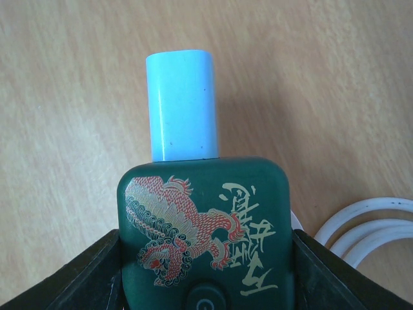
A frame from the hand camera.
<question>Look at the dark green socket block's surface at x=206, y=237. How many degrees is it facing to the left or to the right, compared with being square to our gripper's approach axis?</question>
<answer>To the left by 4 degrees.</answer>
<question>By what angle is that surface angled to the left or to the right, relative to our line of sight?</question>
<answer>To the left by 4 degrees.</answer>
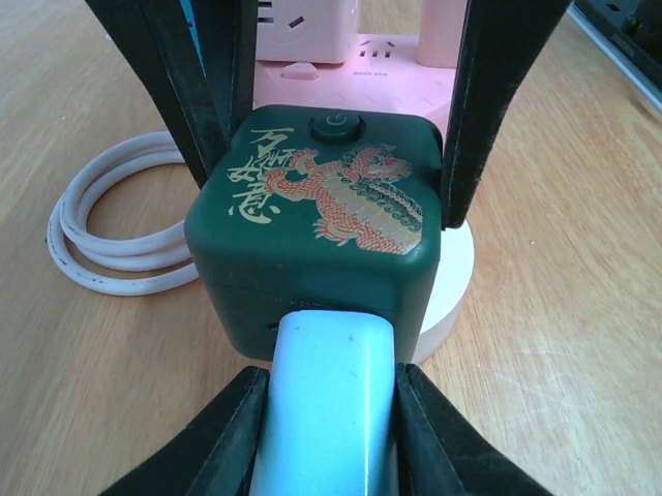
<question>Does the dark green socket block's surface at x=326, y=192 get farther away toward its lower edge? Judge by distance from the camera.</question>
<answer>No.</answer>
